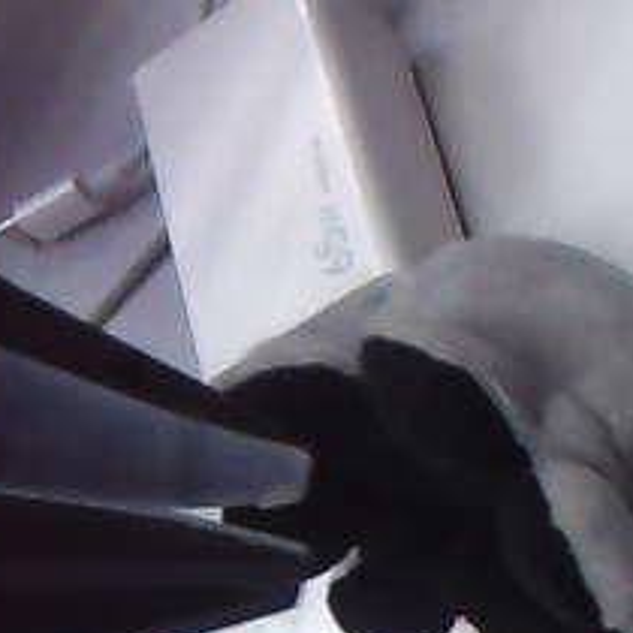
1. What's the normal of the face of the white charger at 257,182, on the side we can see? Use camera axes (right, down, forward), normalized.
x=-0.63, y=-0.35, z=-0.69
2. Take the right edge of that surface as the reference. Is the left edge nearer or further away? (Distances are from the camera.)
Further away.
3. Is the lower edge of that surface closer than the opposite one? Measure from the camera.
Yes.
